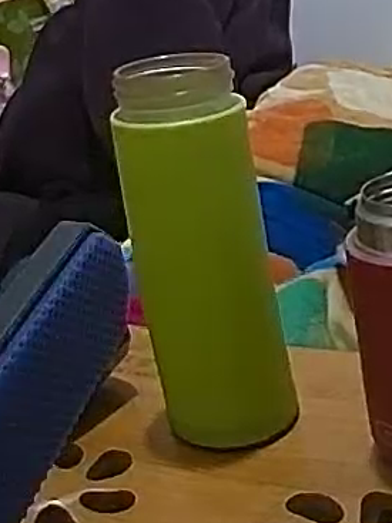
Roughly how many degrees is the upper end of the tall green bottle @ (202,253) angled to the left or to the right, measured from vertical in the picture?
11° left.
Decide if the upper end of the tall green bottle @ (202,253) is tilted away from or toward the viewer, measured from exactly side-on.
Toward.
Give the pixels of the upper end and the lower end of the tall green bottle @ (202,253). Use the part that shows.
(169,56) and (246,447)
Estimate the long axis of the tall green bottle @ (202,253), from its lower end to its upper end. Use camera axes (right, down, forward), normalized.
(-0.17, -0.92, -0.36)
